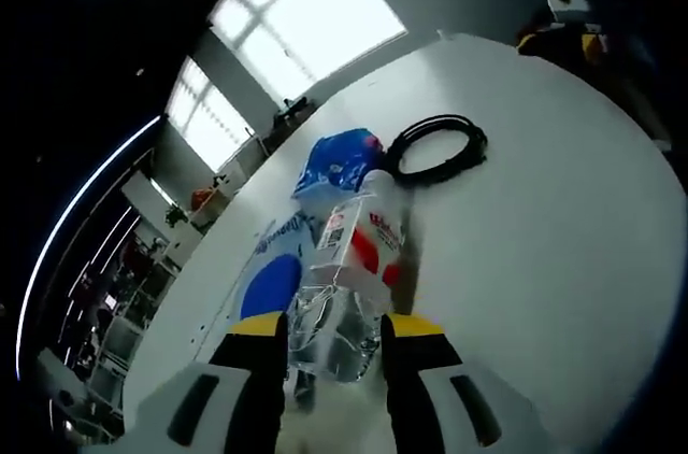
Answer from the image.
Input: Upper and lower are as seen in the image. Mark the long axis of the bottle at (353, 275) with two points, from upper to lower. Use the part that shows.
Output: (383, 171) and (318, 375)
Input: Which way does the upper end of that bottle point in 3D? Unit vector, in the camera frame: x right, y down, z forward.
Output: [0.29, -0.77, 0.57]
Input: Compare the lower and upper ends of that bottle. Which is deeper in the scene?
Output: Upper.
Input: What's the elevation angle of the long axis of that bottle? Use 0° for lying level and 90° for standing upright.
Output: 1 deg.
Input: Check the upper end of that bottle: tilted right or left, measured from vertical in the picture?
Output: Right.
